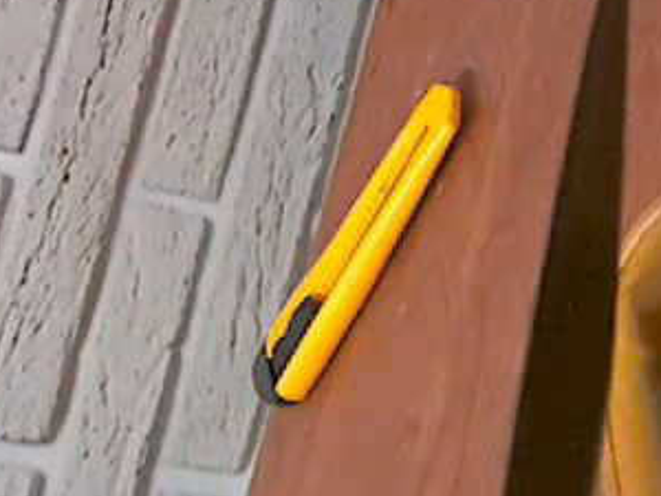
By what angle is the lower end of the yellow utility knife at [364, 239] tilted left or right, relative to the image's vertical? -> 31° left
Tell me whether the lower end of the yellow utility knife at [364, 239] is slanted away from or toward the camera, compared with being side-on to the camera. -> Away from the camera
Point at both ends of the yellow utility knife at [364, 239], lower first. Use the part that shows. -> [267, 397] and [457, 86]
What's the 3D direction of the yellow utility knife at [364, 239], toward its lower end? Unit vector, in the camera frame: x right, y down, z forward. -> (-0.46, 0.72, 0.52)
